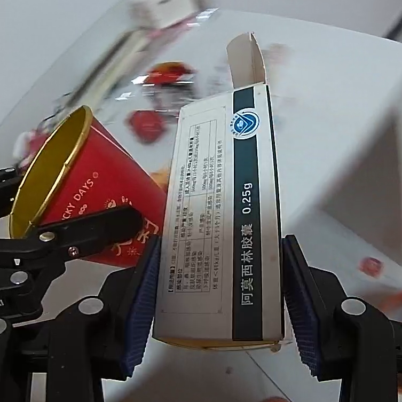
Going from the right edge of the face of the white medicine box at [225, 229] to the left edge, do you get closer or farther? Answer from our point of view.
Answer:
farther
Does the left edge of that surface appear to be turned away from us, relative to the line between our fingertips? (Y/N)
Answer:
Y
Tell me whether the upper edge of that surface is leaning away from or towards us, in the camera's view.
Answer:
away from us
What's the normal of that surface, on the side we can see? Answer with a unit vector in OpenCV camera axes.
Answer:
x=-0.41, y=-0.42, z=-0.81
